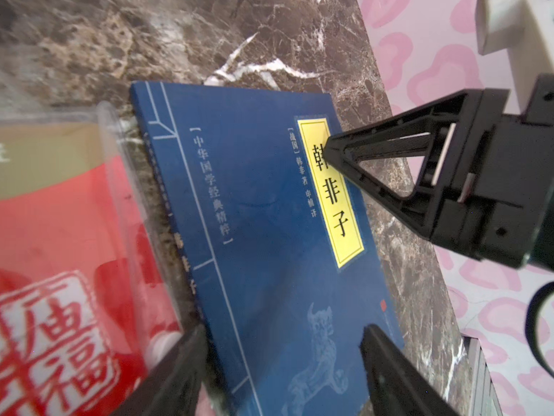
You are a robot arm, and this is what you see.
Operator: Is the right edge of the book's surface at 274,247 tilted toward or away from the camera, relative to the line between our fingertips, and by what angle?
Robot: 39° away from the camera
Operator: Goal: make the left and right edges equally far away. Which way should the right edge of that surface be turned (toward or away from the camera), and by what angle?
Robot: Turn it 38° toward the camera
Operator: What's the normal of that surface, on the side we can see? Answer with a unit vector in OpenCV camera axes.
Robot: [0.62, -0.16, -0.77]
